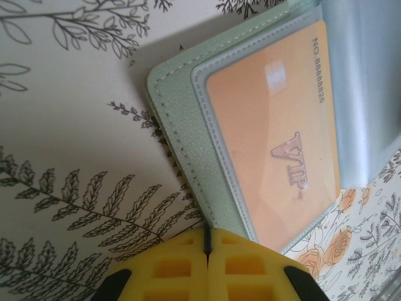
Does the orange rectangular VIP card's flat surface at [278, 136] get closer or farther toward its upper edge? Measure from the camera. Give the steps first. Normal (right, down, forward): [0.49, 0.25, -0.83]
Result: closer
